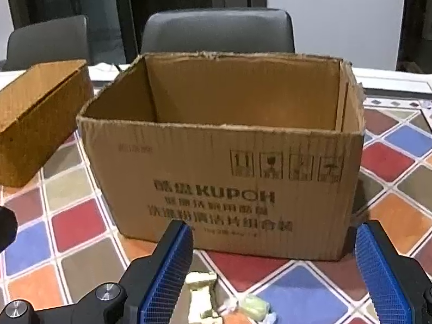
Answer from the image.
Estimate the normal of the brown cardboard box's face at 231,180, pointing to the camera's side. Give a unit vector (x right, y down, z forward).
[-0.25, 0.63, -0.74]
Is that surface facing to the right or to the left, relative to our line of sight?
left
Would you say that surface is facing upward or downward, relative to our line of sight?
down
